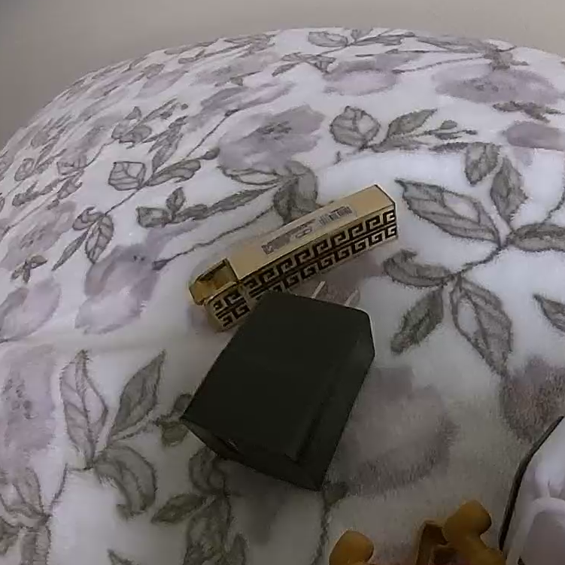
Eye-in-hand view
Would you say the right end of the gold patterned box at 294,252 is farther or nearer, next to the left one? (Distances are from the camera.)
farther
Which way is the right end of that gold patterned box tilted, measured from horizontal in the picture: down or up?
up
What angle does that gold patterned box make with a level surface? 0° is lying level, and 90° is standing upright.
1 deg
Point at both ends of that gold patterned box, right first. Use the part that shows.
396,205 and 198,309
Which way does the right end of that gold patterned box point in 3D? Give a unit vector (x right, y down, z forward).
x=0.87, y=-0.48, z=0.08
